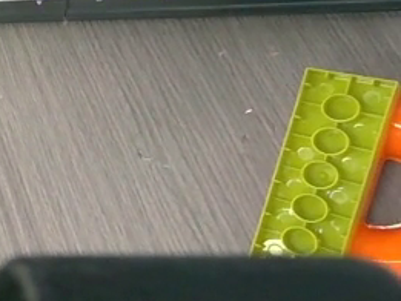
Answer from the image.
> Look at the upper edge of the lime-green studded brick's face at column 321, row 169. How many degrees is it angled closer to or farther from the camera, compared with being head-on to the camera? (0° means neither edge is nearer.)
Farther from the camera by 5 degrees.
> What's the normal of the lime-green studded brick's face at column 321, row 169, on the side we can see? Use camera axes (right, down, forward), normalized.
[-0.23, -0.10, -0.97]
